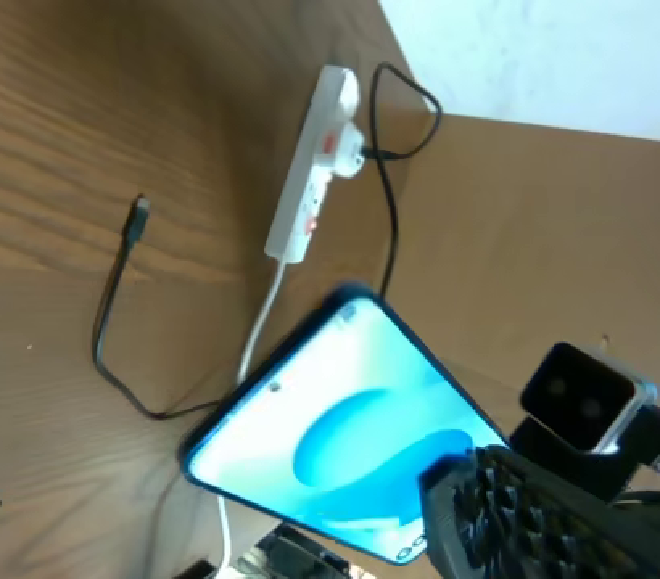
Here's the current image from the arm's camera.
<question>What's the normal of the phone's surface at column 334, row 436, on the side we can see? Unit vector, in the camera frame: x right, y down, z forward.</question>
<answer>(0.51, 0.51, -0.70)</answer>
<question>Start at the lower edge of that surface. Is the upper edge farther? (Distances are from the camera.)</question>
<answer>No.</answer>
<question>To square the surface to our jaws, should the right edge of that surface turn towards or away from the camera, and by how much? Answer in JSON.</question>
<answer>{"turn": "towards", "degrees": 21}</answer>
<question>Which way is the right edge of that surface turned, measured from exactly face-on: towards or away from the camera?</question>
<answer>Away.</answer>
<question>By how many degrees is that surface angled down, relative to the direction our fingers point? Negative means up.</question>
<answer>7</answer>
